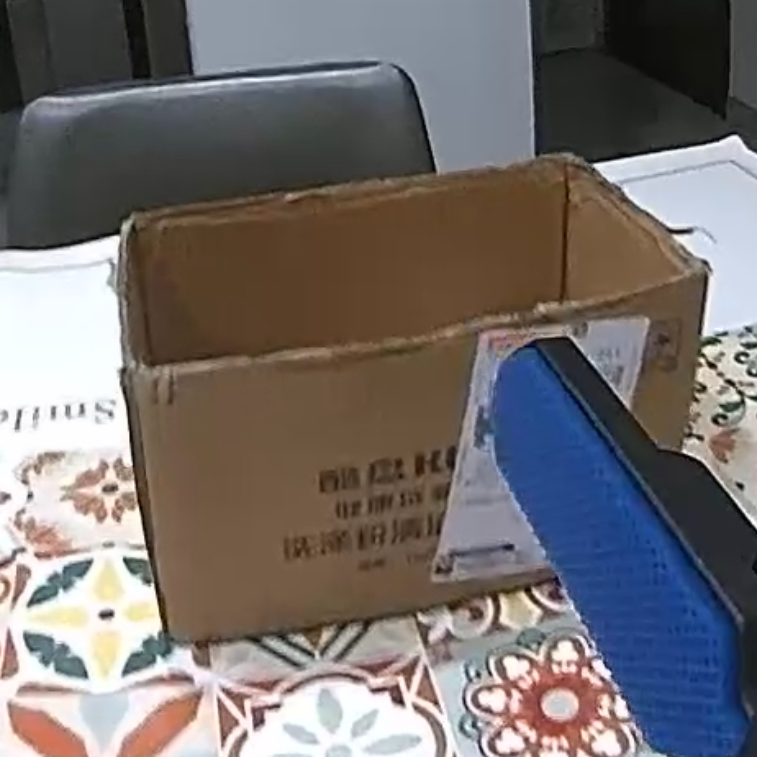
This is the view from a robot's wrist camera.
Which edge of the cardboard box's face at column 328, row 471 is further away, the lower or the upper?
lower
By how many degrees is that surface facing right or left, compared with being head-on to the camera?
13 degrees right
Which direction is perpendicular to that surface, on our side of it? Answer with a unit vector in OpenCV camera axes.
[0.22, 0.54, -0.81]
